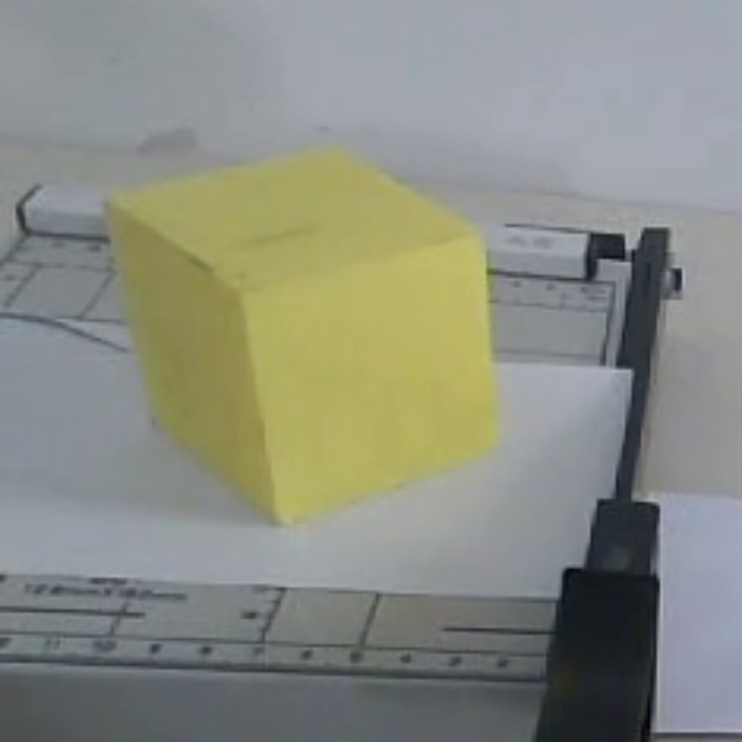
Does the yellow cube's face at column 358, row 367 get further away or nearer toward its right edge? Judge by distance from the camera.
Further away.
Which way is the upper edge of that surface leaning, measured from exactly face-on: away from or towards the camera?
Towards the camera.
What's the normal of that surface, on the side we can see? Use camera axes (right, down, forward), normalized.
x=0.53, y=0.37, z=-0.76
